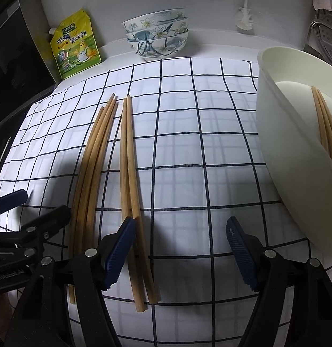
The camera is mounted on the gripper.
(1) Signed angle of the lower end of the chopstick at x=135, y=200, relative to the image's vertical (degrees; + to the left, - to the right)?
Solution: -7
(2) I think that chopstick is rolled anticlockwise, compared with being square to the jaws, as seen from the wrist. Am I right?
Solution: Yes
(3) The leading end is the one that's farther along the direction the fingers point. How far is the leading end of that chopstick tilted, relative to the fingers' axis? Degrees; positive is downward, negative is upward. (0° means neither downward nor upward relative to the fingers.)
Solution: -50
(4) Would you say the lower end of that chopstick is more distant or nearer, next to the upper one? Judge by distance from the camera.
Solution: Nearer
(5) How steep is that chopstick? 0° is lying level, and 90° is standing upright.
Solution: 1°
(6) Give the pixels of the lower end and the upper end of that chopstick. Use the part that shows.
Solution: x=154, y=303 and x=129, y=94
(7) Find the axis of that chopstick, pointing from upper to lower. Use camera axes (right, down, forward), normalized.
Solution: x=0.18, y=0.86, z=-0.47
